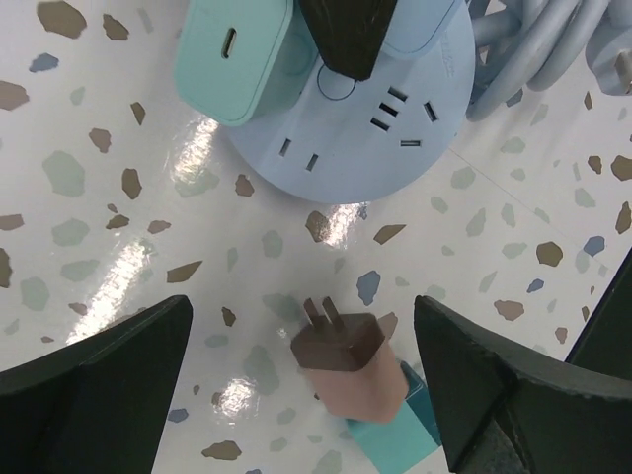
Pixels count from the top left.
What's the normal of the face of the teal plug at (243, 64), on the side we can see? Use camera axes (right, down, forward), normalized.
x=-0.18, y=0.43, z=-0.88
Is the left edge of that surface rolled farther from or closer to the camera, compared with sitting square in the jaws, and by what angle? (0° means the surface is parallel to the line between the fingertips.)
Farther by 10 deg.
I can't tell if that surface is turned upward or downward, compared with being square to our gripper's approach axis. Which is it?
Up.
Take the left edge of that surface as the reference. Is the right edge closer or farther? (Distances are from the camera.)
Closer.
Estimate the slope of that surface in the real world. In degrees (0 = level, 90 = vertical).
29 deg.
